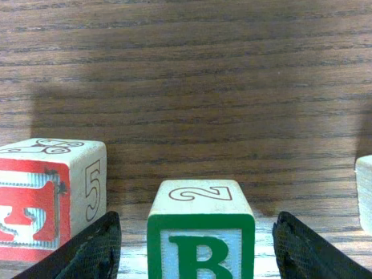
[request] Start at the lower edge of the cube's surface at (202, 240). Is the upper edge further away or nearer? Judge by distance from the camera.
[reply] Nearer.
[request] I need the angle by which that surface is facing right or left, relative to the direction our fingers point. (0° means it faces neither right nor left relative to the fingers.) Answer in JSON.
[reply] {"direction": "none", "degrees": 0}
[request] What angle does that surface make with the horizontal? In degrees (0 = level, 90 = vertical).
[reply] 3 deg.
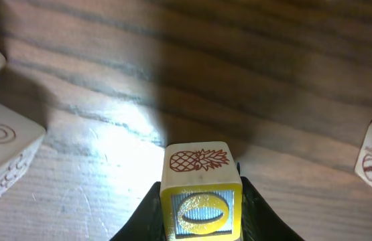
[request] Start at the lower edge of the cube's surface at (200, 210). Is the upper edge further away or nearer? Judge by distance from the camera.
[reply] Nearer.
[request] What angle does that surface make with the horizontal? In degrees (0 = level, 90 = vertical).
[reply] 9 deg.
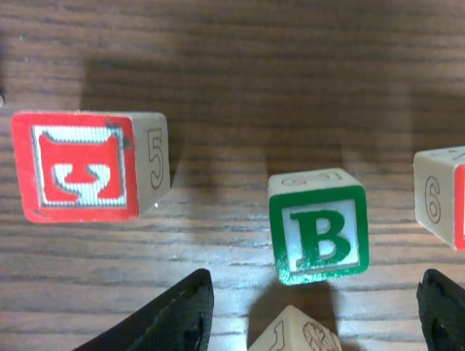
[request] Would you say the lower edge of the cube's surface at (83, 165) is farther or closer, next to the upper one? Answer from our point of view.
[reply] Farther.
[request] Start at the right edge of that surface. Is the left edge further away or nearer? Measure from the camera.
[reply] Further away.
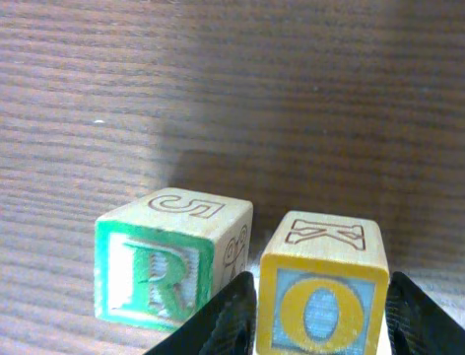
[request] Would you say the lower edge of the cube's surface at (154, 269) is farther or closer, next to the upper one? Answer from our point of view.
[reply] Farther.
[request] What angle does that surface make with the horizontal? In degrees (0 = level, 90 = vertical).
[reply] 2 deg.
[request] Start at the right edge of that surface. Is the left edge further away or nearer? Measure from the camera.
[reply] Further away.
